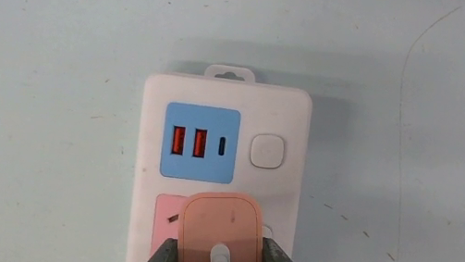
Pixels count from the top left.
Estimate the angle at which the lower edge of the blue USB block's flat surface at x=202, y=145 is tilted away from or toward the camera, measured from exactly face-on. Toward by 3 deg
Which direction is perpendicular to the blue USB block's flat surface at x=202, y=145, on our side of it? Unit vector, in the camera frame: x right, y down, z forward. [0.06, -0.09, -0.99]
